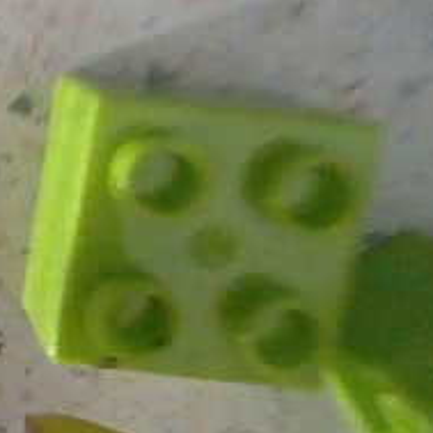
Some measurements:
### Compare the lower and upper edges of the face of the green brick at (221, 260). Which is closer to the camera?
upper

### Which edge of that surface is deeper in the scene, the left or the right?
right

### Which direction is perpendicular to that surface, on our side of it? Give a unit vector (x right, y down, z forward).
x=0.35, y=0.27, z=-0.90

